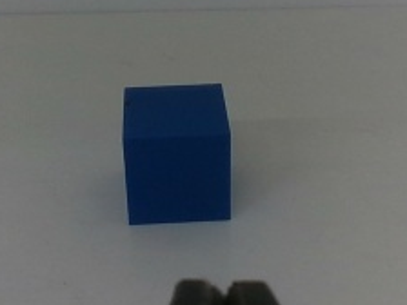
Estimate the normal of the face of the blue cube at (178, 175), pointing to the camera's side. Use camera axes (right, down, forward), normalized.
[0.07, 0.57, -0.82]
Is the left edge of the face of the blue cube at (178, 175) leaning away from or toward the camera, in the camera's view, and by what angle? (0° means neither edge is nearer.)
Toward by 3°
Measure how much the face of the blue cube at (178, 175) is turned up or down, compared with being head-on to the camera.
Down by 36°
